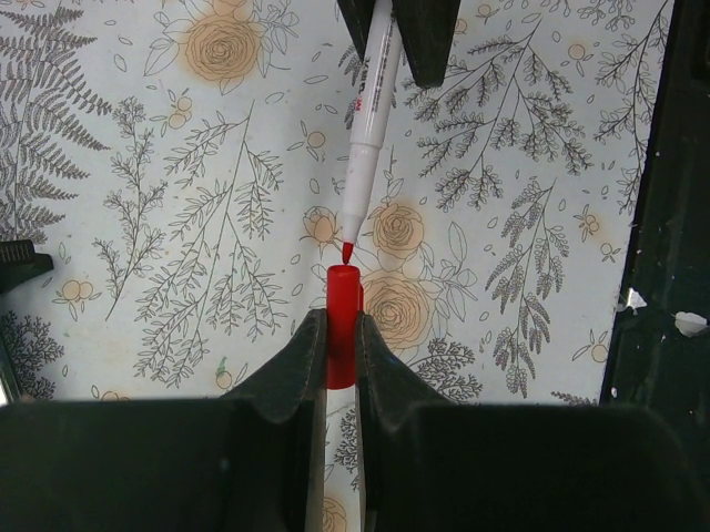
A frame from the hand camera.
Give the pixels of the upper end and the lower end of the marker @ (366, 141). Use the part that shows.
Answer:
(391, 0) and (345, 263)
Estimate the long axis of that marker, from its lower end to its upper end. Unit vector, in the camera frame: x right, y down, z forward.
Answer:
(0.18, -0.97, -0.16)
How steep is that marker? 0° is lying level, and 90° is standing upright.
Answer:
18 deg.
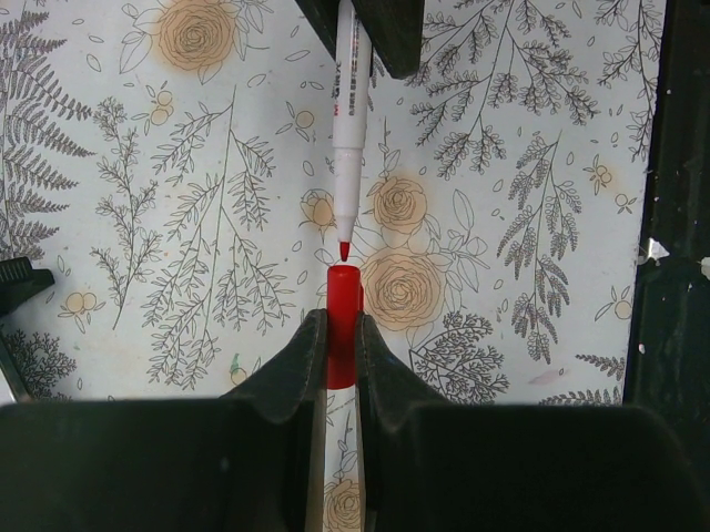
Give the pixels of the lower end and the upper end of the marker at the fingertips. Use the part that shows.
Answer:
(343, 260) and (356, 0)
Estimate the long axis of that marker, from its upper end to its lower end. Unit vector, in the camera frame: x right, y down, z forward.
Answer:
(-0.05, 0.96, 0.27)
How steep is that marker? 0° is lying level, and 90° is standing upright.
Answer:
21 deg.
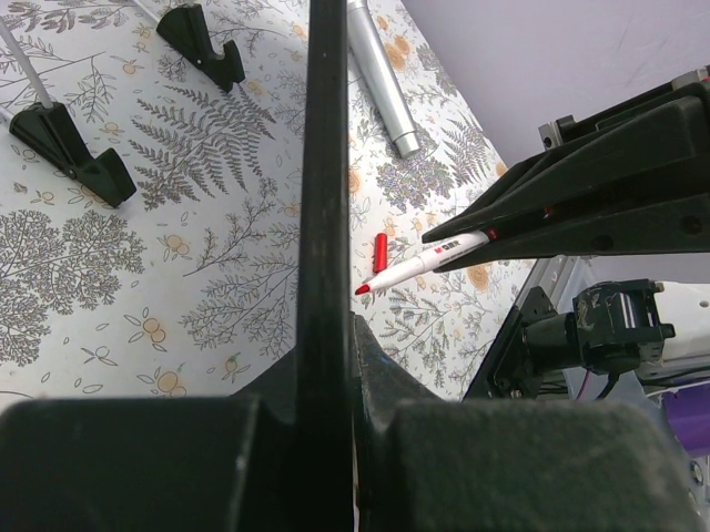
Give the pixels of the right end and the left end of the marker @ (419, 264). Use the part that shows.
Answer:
(487, 233) and (355, 293)
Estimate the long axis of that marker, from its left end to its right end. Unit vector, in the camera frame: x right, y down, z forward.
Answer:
(0.83, -0.34, 0.45)
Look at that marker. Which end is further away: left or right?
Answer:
Right.
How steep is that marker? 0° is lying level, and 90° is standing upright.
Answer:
18 deg.
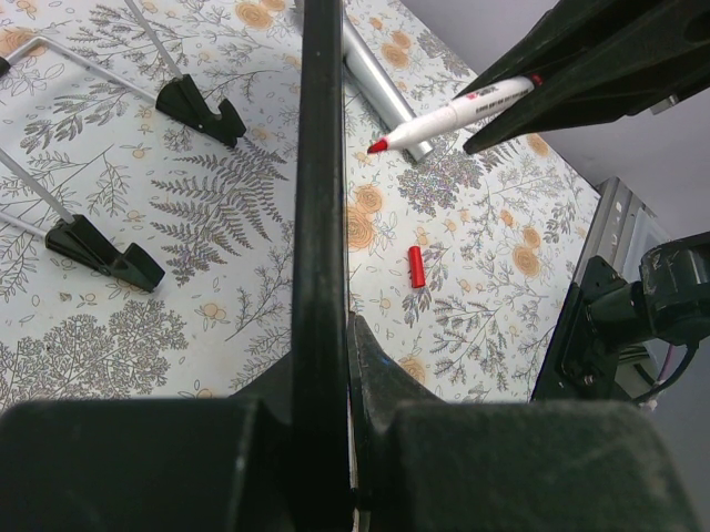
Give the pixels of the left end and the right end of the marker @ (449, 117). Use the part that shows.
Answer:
(367, 152) and (541, 78)
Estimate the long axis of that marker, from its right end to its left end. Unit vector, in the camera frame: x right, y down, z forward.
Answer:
(-0.79, 0.44, -0.42)
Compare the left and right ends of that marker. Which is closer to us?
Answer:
Left.
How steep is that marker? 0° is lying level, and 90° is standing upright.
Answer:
12 deg.
